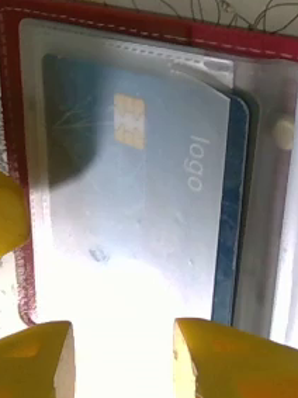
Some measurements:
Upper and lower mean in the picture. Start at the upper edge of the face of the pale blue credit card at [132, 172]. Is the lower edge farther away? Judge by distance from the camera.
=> yes
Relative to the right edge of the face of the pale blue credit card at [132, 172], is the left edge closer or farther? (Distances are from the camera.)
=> farther
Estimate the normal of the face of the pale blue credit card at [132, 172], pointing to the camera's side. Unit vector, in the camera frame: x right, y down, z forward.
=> [-0.61, 0.40, -0.68]
